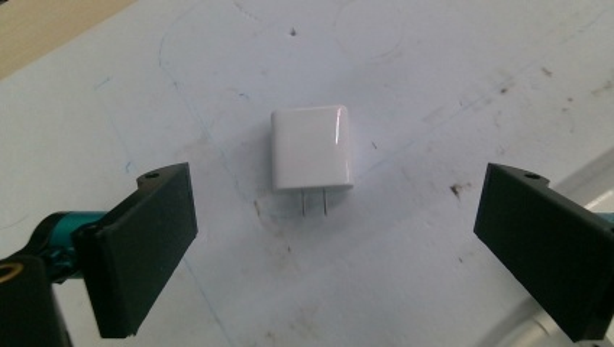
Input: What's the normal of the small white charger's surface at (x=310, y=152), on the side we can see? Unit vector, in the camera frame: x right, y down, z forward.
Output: x=-0.06, y=-0.21, z=-0.98
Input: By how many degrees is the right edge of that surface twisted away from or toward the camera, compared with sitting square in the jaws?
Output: 4° toward
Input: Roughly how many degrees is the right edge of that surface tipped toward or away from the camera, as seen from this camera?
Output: 3° toward
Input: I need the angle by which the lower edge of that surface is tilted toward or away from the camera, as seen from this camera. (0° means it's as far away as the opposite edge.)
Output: 16° toward
